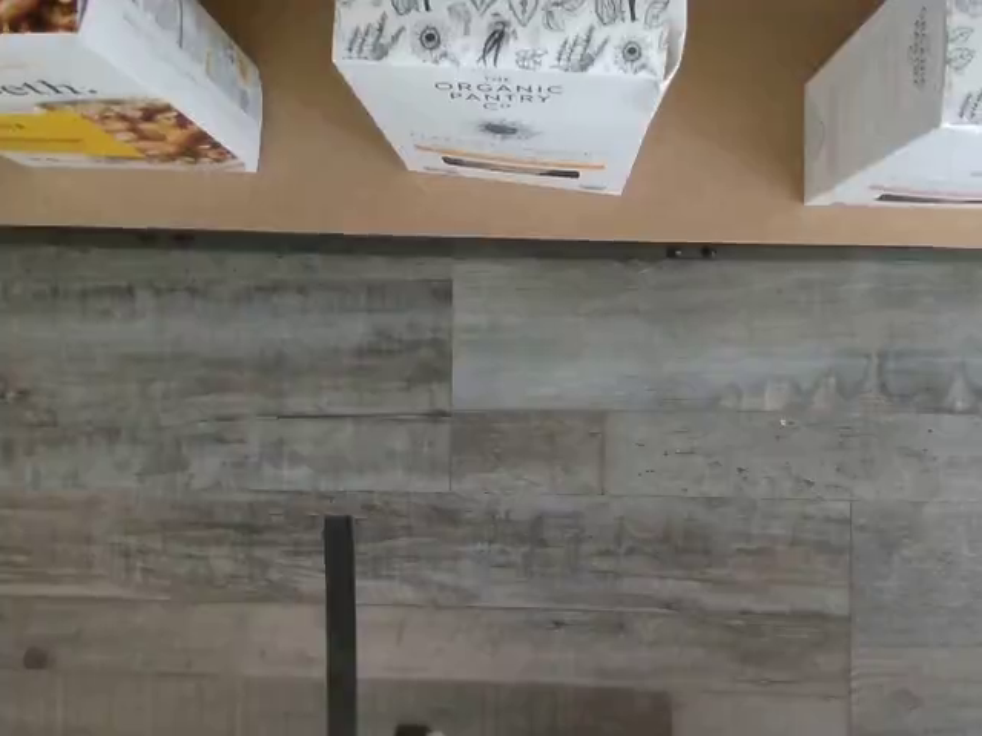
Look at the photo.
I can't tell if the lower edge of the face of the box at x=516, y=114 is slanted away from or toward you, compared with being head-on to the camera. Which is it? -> away from me
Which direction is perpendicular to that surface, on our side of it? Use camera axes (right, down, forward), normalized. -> [-0.08, 1.00, -0.04]
